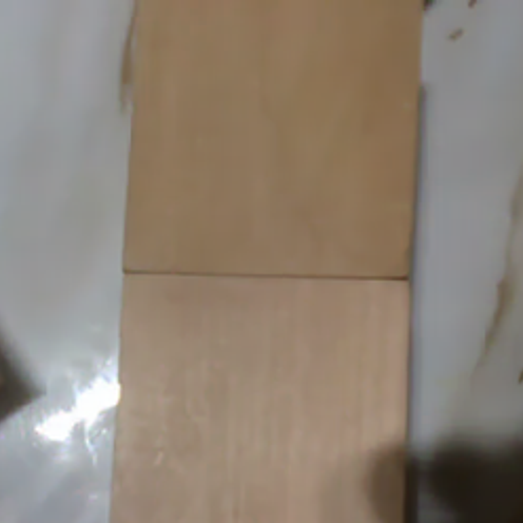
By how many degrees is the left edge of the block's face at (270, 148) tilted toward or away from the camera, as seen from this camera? 2 deg toward the camera
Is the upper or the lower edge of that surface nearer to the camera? the lower edge
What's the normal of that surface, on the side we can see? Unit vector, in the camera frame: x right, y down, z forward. x=0.02, y=-0.18, z=-0.98
